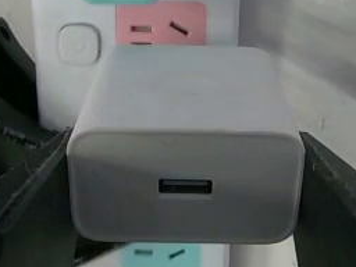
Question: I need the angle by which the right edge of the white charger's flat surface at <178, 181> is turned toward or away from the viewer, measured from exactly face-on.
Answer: 2° toward

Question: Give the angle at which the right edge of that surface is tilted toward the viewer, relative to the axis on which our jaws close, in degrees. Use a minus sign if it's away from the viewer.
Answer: 1

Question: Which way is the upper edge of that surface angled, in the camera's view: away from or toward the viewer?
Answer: toward

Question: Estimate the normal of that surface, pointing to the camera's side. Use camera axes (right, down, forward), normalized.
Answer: [-0.04, 0.35, -0.94]

